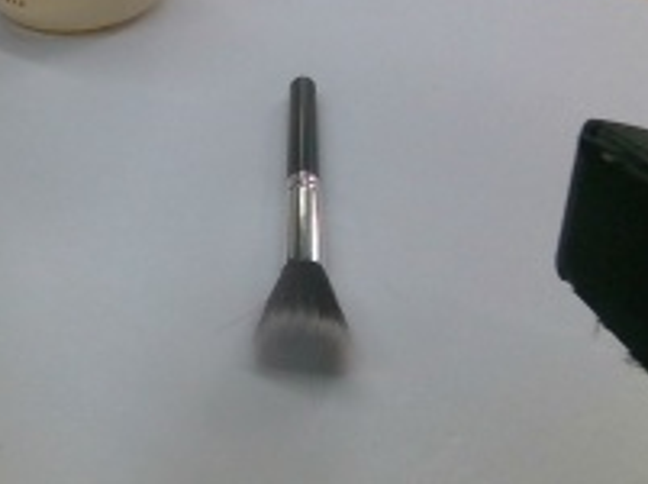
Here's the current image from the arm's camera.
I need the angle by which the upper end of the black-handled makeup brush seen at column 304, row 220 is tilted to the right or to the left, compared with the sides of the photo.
0°
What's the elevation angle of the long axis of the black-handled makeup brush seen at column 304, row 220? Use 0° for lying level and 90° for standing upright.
2°
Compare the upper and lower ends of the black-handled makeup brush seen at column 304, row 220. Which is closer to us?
the lower end
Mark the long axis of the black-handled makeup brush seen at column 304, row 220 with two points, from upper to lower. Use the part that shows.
column 303, row 78 and column 304, row 370
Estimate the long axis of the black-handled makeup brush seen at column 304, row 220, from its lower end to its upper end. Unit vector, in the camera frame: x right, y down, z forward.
x=-0.01, y=-0.65, z=0.76
